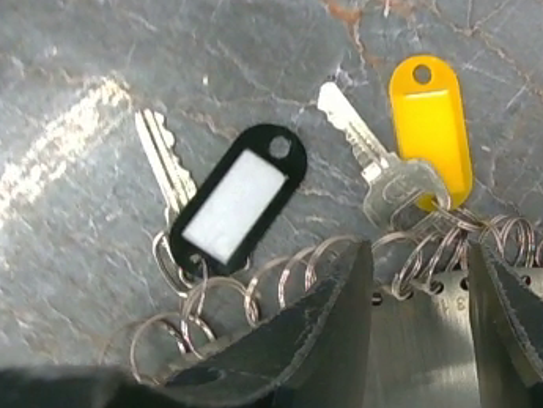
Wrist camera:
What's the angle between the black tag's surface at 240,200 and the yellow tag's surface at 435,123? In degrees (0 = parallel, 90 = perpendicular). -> 6 degrees.
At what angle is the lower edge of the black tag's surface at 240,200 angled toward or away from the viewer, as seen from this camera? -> 3 degrees toward.
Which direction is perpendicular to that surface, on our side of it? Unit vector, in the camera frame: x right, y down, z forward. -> [0.01, -0.05, -1.00]
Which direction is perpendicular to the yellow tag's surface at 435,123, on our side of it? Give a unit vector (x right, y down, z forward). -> [-0.09, 0.00, -1.00]
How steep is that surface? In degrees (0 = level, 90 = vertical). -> 7 degrees.
